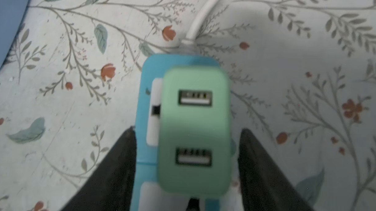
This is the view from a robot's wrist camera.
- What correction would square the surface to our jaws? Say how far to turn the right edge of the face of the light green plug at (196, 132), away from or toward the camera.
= Turn it away from the camera by 4°.
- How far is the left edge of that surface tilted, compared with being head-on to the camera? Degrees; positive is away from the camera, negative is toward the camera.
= 2
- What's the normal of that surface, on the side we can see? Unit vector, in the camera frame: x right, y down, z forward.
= (-0.07, 0.06, -1.00)
